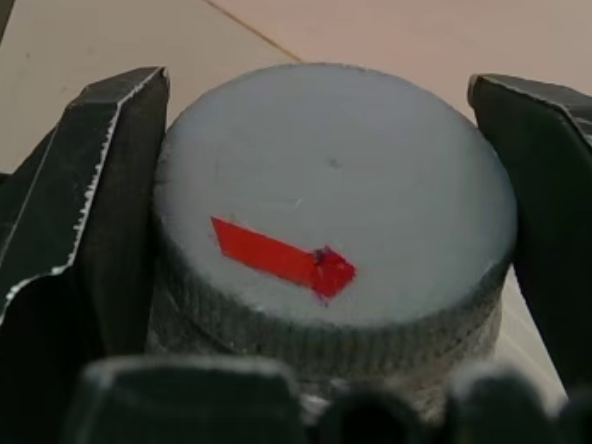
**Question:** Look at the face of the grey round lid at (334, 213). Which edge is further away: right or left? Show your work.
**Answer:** Normal (right, down, forward): (0.08, -0.67, -0.74)
Result: Right.

